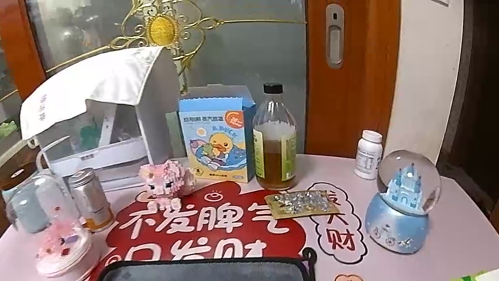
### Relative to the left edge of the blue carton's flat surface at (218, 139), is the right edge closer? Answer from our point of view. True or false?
true

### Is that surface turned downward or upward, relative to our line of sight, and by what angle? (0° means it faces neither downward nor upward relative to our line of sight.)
down by 23°

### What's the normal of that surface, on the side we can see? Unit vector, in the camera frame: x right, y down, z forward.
x=-0.29, y=0.35, z=-0.89

